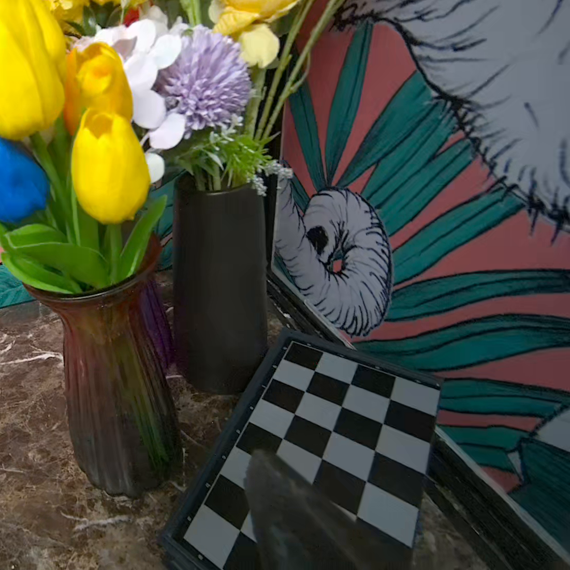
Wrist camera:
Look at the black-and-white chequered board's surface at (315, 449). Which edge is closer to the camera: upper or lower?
The lower edge

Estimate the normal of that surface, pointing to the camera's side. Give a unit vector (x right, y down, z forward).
[0.05, -0.82, -0.57]

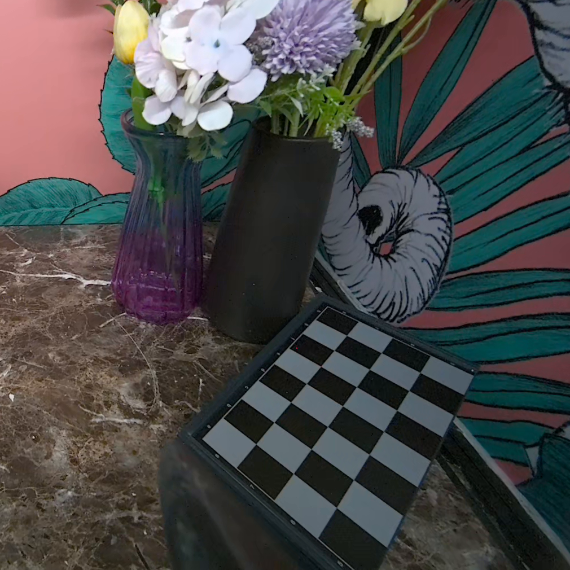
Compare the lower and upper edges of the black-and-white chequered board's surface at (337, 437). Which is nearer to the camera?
The lower edge

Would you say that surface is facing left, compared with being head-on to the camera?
No

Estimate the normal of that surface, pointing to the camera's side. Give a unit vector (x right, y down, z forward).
[0.24, -0.79, -0.56]

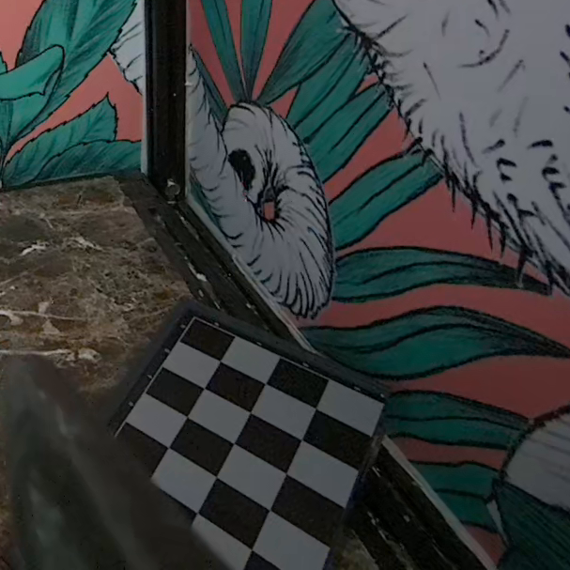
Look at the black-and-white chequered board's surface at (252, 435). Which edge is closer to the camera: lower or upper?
The lower edge

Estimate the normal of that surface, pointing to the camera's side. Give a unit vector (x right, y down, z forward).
[0.11, -0.76, -0.64]

